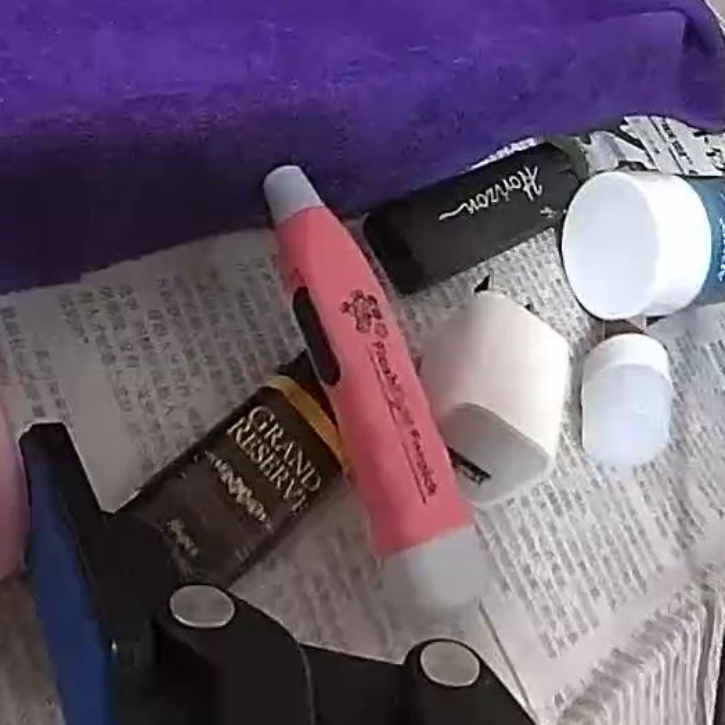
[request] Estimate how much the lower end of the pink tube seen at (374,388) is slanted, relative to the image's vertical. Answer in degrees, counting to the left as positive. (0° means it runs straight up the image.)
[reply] -21
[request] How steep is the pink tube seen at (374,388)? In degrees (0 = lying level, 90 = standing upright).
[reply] 1 degree
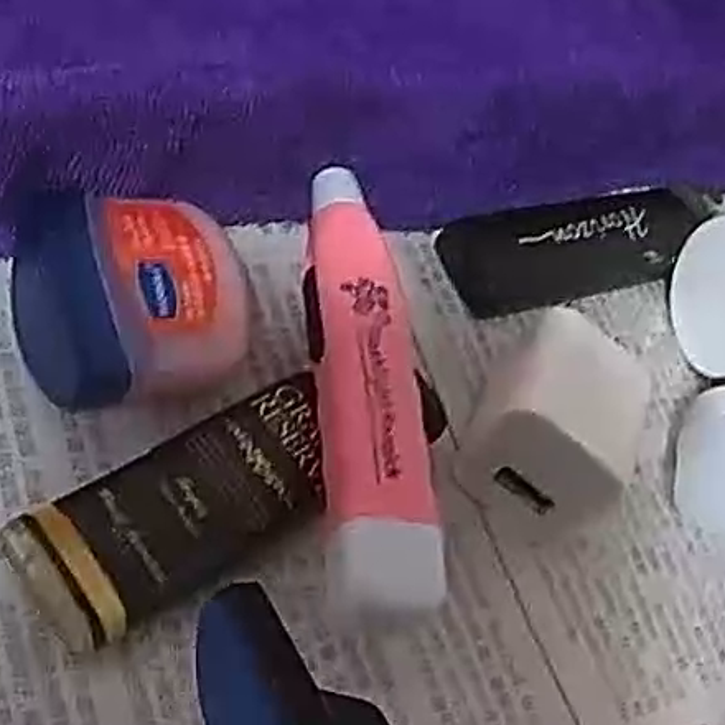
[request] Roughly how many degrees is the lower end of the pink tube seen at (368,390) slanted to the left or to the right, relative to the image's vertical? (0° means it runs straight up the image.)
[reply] 8 degrees right
